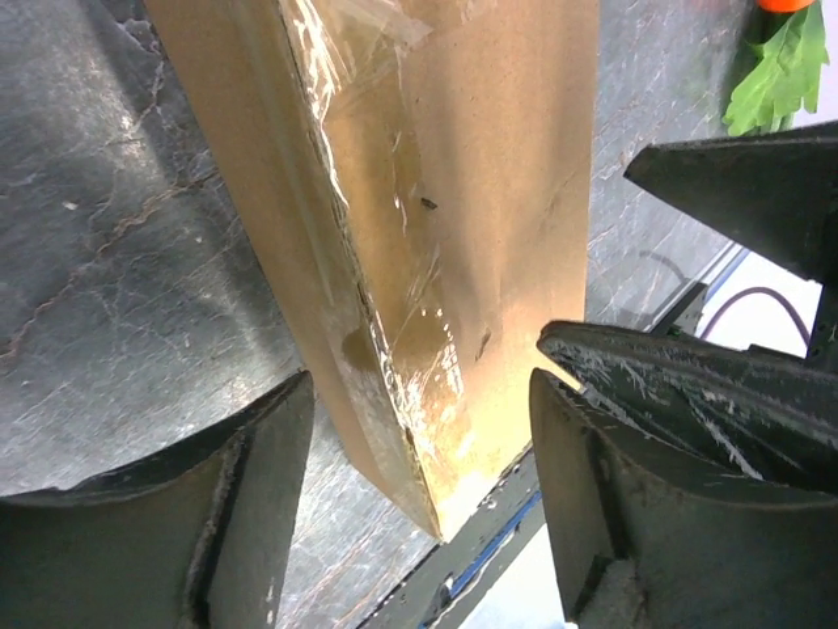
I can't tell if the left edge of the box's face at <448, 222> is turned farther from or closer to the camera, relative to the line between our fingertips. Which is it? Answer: Closer
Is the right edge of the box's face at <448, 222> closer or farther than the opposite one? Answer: Farther
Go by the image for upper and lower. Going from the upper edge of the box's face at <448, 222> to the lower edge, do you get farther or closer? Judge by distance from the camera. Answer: Farther
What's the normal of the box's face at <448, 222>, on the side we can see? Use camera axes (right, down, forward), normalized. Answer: [0.70, 0.37, -0.61]
